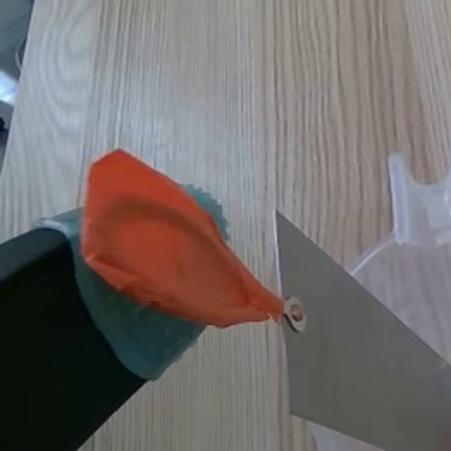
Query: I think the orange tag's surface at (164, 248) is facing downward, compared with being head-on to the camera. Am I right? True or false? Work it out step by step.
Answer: Normal (right, down, forward): (0.56, -0.23, -0.79)
Result: False
